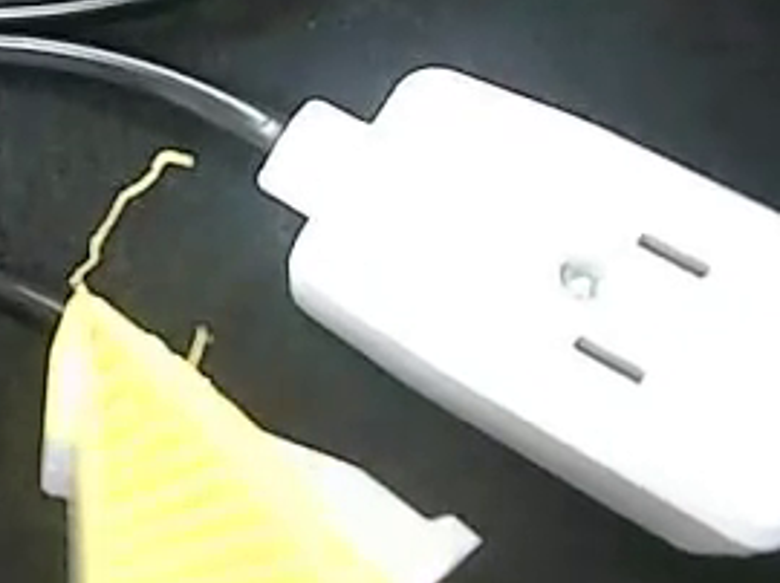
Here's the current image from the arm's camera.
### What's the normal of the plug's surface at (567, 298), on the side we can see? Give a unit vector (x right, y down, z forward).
[0.09, -0.22, -0.97]

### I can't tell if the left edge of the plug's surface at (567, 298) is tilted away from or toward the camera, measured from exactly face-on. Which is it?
Toward the camera

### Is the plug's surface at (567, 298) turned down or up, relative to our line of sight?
Up

